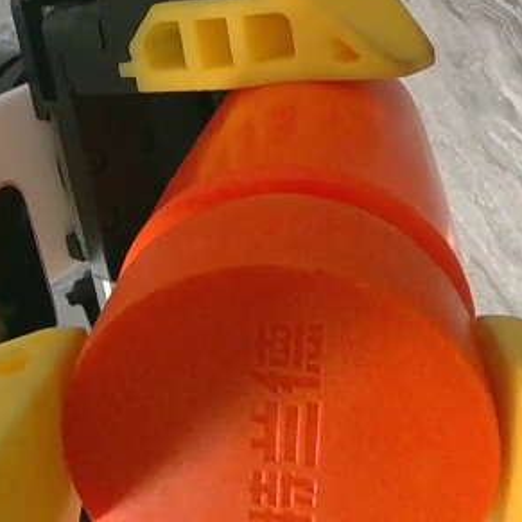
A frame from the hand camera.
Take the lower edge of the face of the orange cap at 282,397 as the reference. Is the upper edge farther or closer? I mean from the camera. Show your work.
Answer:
Normal (right, down, forward): x=-0.11, y=0.44, z=-0.89
Result: closer
